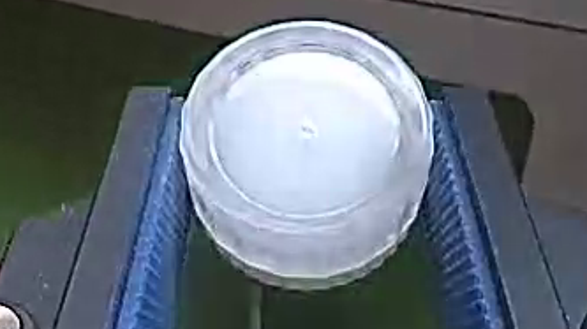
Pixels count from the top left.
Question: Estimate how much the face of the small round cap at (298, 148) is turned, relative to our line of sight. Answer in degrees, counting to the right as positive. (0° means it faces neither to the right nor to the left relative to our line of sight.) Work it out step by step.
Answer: Normal (right, down, forward): x=-0.16, y=-0.26, z=-0.95
Result: -9

